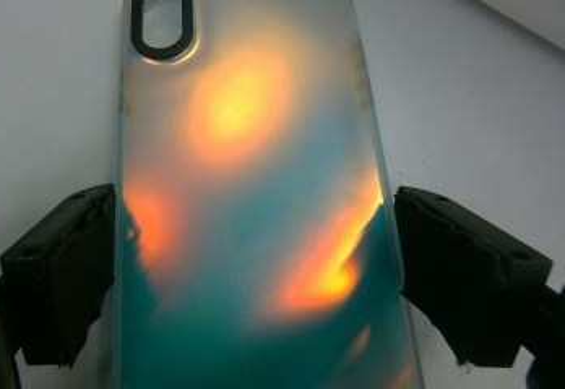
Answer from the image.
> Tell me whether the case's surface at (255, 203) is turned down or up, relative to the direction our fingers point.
up
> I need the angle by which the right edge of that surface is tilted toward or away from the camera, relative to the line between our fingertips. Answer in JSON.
{"direction": "none", "degrees": 0}
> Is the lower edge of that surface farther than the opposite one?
no
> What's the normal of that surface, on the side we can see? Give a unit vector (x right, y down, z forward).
(0.16, -0.36, -0.92)
